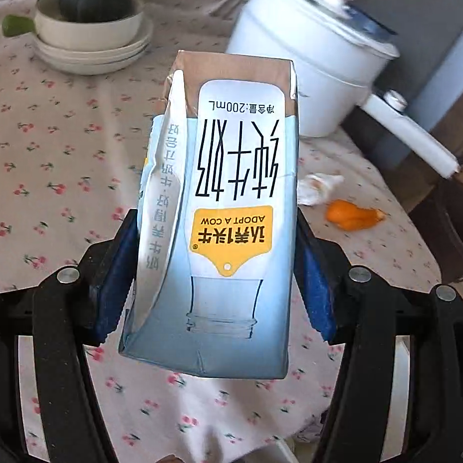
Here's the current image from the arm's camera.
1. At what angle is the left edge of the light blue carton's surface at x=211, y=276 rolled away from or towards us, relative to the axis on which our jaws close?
Away by 1°
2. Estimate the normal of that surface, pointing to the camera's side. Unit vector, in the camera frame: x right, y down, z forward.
[0.04, -0.15, -0.99]
